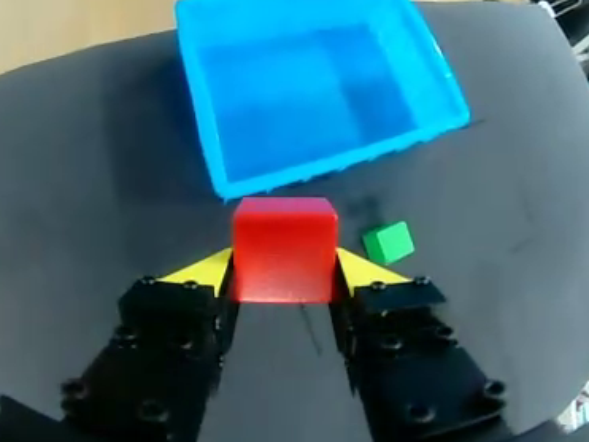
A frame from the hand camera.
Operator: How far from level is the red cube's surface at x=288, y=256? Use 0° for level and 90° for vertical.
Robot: 26°.
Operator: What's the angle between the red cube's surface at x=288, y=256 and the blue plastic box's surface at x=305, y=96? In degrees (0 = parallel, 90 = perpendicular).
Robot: 25°.
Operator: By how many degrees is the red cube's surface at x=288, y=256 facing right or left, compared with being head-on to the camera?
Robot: 1° right.
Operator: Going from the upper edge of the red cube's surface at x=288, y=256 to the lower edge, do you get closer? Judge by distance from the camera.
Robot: No.
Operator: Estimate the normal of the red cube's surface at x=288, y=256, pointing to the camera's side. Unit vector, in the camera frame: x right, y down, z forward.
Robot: [0.04, 0.32, -0.95]
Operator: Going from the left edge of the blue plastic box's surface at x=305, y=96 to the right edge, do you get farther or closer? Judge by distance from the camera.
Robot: Farther.
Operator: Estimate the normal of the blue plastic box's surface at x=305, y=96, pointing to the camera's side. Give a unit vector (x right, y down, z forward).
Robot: [0.23, -0.06, -0.97]
